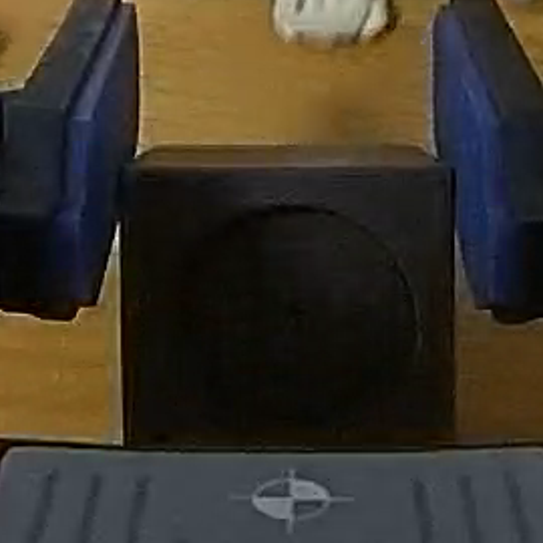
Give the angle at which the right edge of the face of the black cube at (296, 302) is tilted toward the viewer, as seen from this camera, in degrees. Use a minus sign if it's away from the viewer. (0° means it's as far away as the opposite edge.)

0

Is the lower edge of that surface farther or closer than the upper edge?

farther

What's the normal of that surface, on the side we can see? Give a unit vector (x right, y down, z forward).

x=-0.02, y=0.26, z=-0.96

